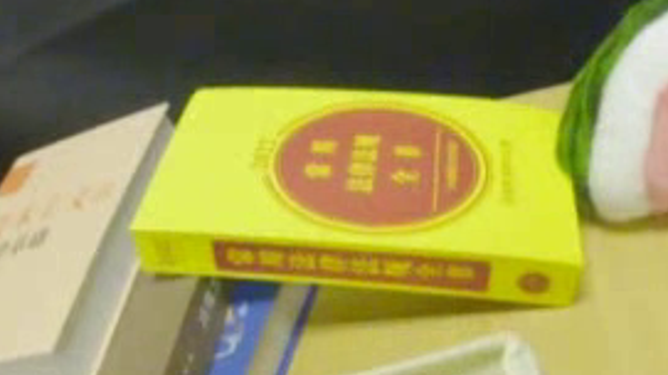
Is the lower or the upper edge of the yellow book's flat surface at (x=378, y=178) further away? The upper edge
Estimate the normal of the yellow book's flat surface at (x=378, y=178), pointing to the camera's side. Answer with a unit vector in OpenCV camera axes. [-0.02, -0.76, -0.65]
